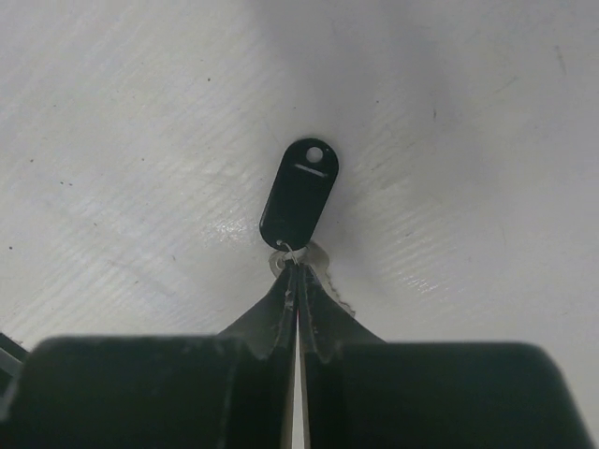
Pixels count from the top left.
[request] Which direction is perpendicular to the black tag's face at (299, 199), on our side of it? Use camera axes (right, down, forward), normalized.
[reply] [-0.03, 0.40, -0.92]
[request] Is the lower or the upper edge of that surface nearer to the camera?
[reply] Upper
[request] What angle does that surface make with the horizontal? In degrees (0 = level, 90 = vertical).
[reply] 2 deg
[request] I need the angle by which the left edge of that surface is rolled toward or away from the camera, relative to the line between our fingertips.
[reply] Away by 1 deg
